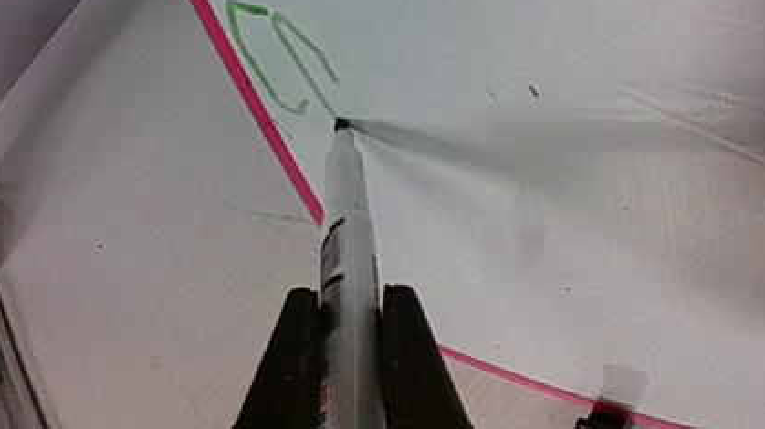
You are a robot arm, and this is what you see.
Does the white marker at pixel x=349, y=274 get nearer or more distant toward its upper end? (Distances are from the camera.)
More distant
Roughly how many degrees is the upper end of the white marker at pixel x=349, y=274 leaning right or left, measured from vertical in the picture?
1° left
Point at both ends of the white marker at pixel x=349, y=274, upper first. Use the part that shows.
x=347, y=119 and x=353, y=428
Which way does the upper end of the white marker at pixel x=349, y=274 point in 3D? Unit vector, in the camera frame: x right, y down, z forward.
(-0.06, -0.61, 0.79)
